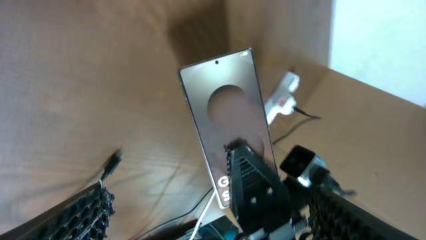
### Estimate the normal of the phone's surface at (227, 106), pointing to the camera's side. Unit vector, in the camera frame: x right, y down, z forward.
(0.31, 0.24, -0.92)

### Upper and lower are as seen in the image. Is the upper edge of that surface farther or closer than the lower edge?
closer

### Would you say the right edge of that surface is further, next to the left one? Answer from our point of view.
yes

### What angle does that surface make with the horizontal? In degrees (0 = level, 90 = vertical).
39 degrees

